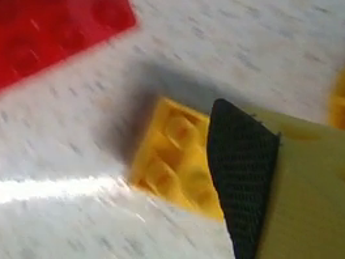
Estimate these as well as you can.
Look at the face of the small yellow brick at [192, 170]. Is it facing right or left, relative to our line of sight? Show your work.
Normal (right, down, forward): (0.38, 0.23, -0.90)
Result: Right
